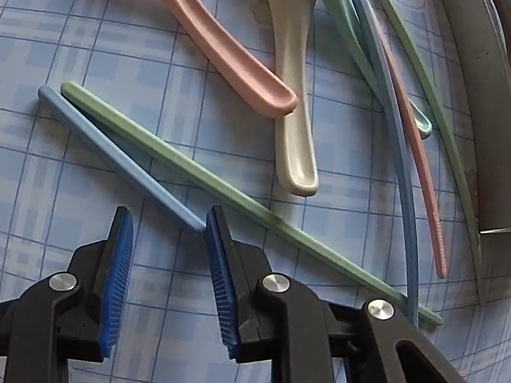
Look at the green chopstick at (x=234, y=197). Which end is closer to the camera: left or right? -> left
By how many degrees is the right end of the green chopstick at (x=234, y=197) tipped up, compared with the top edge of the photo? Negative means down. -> -32
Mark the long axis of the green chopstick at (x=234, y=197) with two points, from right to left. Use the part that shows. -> (x=407, y=303) and (x=61, y=84)
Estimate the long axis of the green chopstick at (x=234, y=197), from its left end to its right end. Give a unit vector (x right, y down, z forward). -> x=0.82, y=0.53, z=0.22
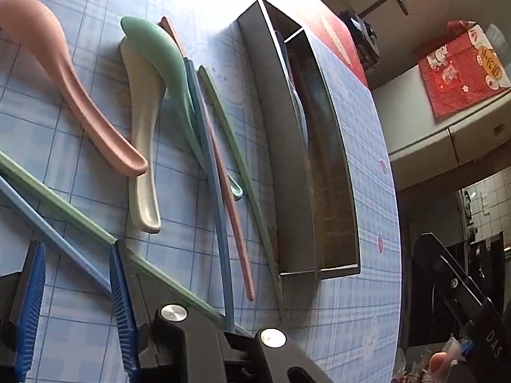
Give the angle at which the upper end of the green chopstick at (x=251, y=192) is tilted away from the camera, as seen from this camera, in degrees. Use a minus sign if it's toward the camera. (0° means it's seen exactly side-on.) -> -3
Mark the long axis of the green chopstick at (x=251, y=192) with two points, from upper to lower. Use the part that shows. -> (x=199, y=66) and (x=285, y=323)
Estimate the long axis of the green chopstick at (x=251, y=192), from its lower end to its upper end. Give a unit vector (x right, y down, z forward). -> x=-0.34, y=-0.94, z=-0.05
